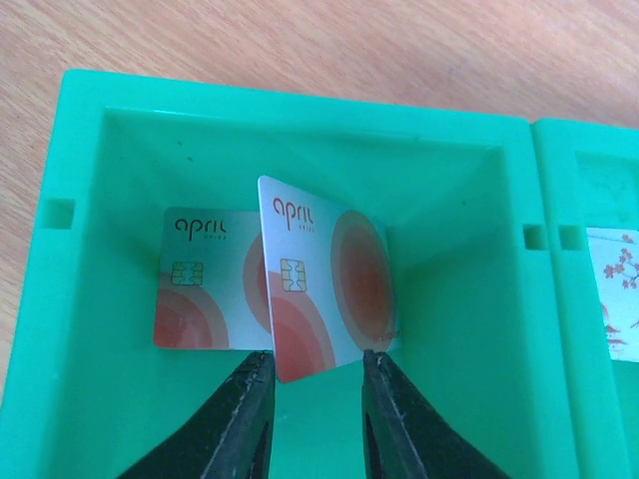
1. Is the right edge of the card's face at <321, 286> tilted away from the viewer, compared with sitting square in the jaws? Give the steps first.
Normal (right, down, forward): [0.84, -0.25, -0.48]
Line between the fingertips: [1.00, 0.01, -0.01]
Result: Yes
